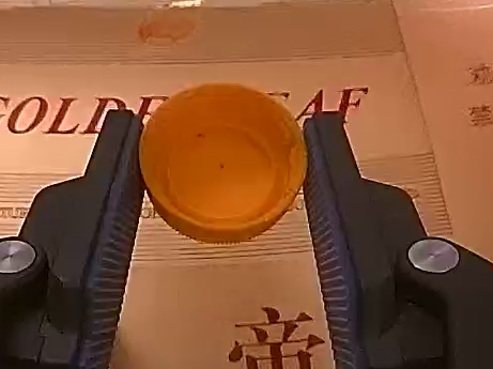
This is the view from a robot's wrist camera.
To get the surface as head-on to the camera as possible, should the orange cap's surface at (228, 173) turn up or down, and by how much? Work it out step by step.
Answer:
Normal (right, down, forward): [0.10, -0.27, -0.96]
Result: Turn it down by 17°.
